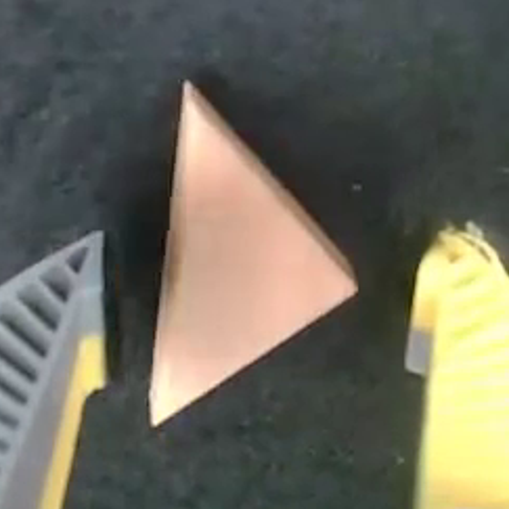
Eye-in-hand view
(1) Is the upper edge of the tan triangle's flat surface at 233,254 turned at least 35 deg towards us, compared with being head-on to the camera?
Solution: No
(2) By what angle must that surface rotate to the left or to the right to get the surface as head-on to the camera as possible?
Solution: Turn it left by 12 deg
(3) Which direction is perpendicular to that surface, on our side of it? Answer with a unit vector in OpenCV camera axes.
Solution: x=0.21, y=0.34, z=-0.92
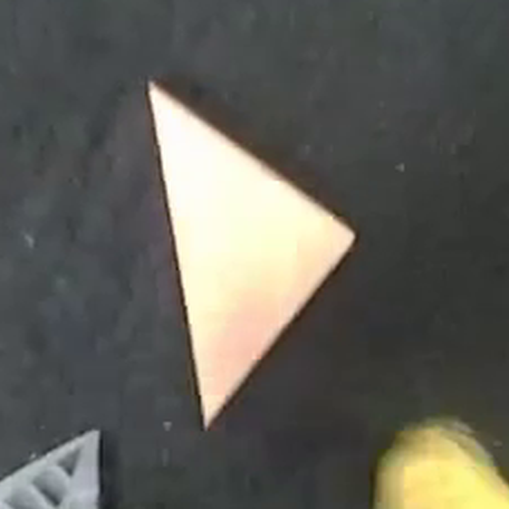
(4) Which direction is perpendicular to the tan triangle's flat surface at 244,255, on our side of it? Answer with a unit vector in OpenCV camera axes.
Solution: x=0.05, y=0.26, z=-0.96
